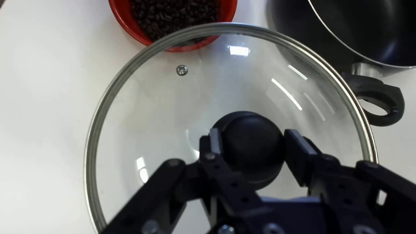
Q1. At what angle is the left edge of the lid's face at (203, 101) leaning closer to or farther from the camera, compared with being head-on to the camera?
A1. 5 deg closer

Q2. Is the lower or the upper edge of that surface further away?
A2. upper

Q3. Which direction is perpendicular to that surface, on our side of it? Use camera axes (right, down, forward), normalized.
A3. [0.10, -0.22, -0.97]

